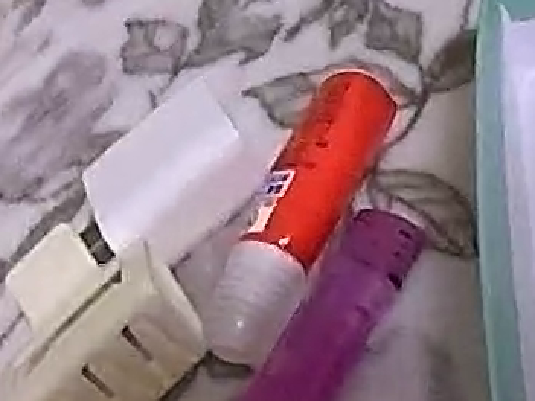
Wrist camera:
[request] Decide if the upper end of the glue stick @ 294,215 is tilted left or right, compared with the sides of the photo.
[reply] right
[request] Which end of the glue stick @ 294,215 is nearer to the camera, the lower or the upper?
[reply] the lower end
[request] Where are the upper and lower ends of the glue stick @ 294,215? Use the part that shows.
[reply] 372,75 and 226,360
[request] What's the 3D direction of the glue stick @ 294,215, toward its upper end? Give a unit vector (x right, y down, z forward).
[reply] [0.42, -0.84, 0.34]
